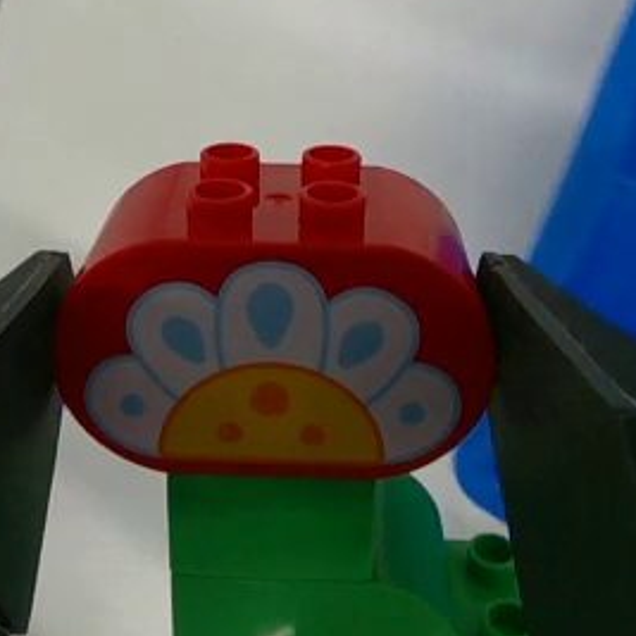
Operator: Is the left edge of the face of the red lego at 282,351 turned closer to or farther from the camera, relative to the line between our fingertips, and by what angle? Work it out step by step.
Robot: Normal (right, down, forward): x=-0.01, y=0.51, z=-0.86
Line between the fingertips: x=1.00, y=-0.01, z=0.03
Result: Farther by 3°.
